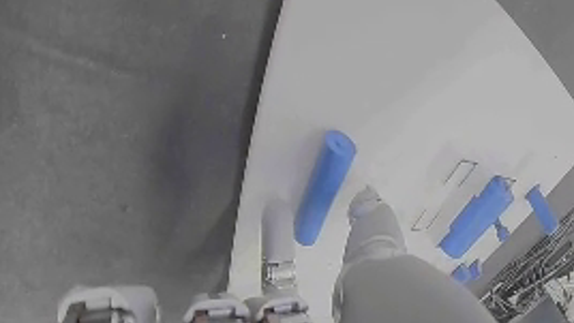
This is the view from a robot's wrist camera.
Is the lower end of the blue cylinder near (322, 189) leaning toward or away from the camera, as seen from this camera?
Away
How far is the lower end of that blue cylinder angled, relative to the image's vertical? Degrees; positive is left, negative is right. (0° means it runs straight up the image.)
22
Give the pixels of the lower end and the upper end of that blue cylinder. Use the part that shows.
(300, 243) and (344, 134)
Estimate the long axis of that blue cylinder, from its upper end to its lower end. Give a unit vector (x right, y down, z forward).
[-0.27, 0.74, 0.61]
